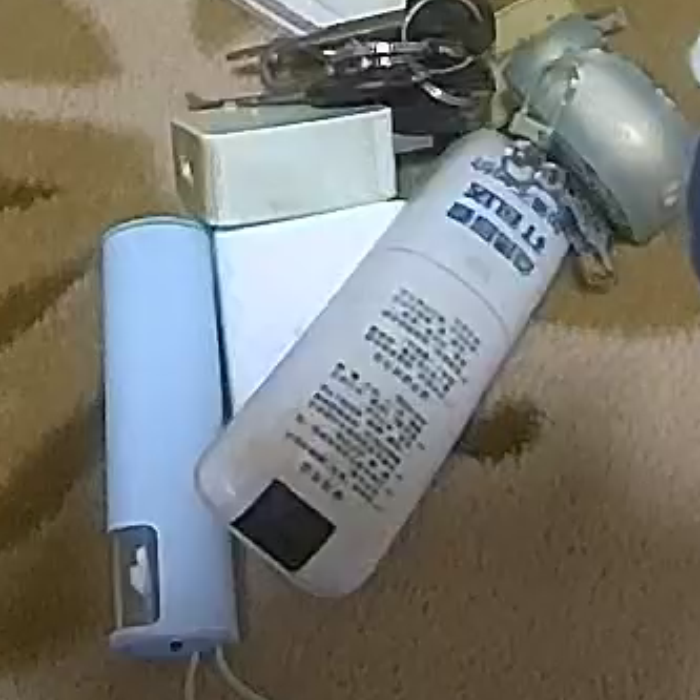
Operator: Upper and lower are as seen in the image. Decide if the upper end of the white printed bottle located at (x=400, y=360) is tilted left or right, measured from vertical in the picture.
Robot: right
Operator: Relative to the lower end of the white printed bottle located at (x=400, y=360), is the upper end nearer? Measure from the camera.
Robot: no
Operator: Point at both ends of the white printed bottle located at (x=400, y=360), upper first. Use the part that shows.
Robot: (x=535, y=153) and (x=255, y=557)
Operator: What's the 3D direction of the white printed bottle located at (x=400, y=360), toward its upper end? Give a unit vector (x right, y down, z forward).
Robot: x=0.46, y=-0.65, z=0.61
